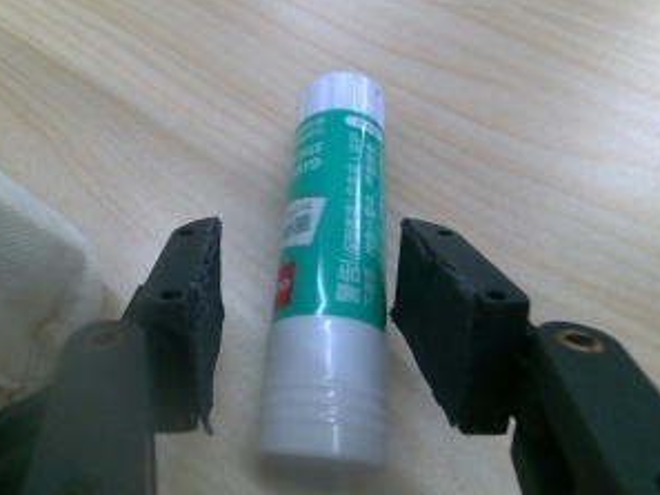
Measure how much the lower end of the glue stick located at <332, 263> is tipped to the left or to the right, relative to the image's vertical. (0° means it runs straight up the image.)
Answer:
5 degrees left.
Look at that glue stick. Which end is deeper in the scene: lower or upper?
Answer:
Upper.
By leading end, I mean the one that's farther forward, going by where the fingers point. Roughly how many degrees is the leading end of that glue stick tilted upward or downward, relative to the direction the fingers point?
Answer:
43 degrees up.
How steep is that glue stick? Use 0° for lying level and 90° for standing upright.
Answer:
2 degrees.
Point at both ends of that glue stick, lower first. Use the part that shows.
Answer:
<314, 462> and <348, 74>
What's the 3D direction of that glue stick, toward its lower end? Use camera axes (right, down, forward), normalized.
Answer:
x=-0.08, y=0.89, z=-0.46
